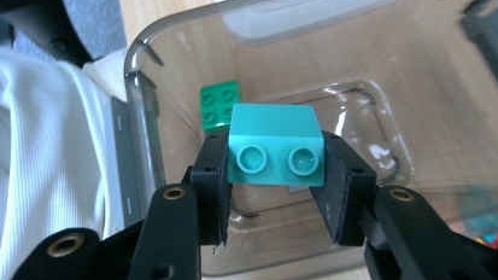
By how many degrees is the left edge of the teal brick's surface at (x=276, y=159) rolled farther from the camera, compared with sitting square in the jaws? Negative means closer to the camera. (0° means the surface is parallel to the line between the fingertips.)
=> 3
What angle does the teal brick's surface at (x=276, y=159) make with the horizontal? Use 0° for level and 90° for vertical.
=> 23°
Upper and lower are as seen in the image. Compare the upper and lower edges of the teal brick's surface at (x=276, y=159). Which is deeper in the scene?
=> Lower
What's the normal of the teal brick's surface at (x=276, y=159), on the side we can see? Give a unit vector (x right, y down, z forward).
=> (-0.04, 0.14, -0.99)
